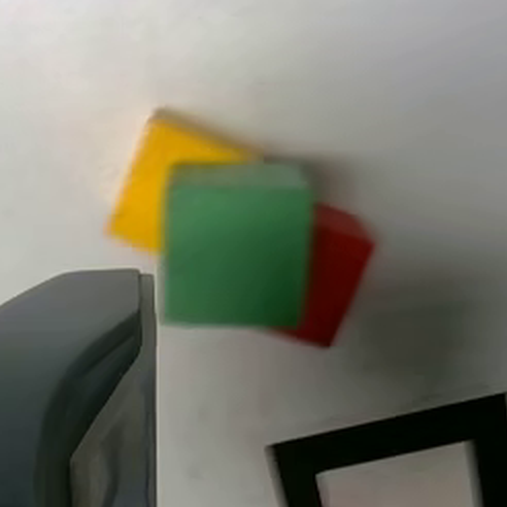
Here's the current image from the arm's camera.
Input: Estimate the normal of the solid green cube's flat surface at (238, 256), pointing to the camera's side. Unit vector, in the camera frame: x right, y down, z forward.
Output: [0.06, 0.24, -0.97]
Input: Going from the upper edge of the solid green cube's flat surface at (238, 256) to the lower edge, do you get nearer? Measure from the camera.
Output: Nope.
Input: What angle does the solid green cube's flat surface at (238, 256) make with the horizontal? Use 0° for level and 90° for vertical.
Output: 3 degrees.
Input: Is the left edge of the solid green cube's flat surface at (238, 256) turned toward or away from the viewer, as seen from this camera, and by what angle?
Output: Toward by 2 degrees.
